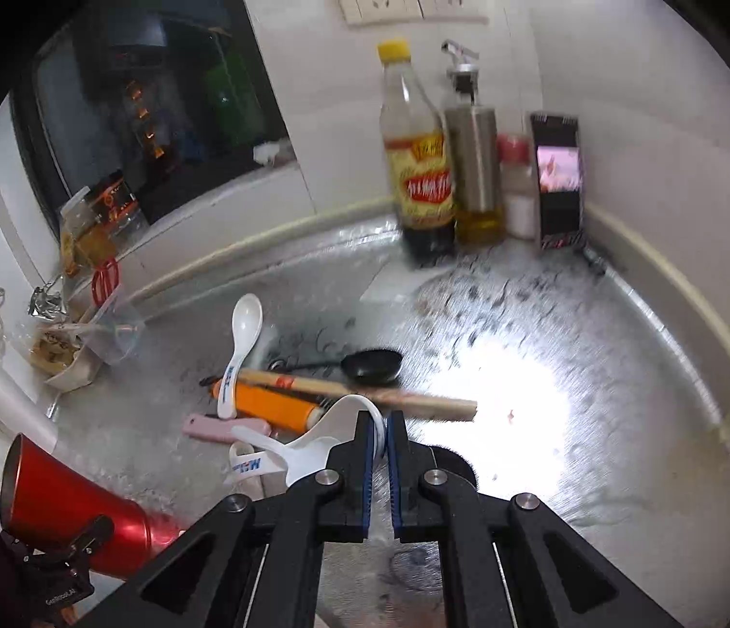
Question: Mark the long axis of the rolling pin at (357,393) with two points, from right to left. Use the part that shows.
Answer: (476,410) and (238,370)

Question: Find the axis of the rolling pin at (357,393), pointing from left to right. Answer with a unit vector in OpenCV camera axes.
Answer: [0.95, 0.08, -0.31]

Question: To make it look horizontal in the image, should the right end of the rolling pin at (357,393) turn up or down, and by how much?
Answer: Turn it up by 9 deg.

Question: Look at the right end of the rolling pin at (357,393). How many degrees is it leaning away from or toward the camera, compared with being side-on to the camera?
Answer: Toward the camera by 21 deg.

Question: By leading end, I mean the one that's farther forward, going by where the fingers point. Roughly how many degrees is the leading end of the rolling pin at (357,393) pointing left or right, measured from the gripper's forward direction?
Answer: Left by 73 deg.

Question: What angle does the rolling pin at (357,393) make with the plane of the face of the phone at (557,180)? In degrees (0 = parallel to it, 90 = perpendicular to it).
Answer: 23 deg.

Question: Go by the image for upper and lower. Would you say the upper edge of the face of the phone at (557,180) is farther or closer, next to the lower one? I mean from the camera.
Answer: Closer.

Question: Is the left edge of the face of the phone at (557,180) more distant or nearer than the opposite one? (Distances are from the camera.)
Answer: Nearer.

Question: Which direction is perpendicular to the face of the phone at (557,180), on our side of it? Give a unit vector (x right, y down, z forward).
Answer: [0.08, 0.50, -0.86]

